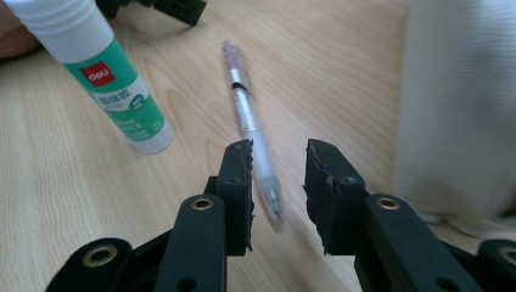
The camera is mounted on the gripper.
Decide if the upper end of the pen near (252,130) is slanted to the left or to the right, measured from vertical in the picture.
Left

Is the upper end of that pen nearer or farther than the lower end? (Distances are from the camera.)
Farther

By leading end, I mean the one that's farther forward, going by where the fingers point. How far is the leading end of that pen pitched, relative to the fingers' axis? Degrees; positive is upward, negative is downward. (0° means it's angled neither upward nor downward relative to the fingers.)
41

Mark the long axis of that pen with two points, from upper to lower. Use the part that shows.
(225,40) and (277,216)

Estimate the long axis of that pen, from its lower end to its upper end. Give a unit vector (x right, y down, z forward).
[-0.25, -0.83, 0.49]

